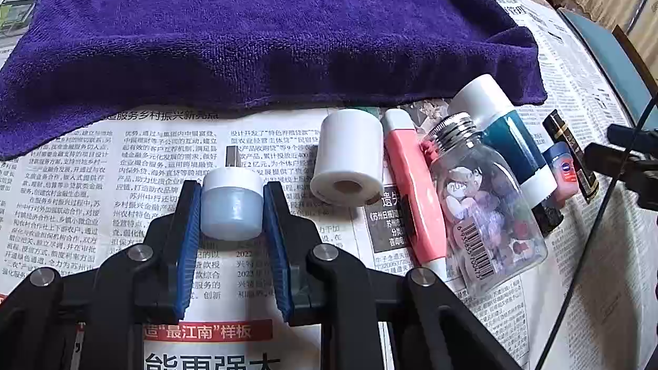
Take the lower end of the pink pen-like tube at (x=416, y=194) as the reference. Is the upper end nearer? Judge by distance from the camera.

No.

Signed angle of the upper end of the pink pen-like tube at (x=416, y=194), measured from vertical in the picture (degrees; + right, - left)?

-15

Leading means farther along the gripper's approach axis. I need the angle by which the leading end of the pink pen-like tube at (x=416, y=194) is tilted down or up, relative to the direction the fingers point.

38 degrees up.

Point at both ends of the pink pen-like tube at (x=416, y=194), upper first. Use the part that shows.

(x=389, y=109) and (x=435, y=281)

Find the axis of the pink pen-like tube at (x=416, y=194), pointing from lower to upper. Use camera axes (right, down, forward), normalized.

(-0.18, -0.92, 0.35)

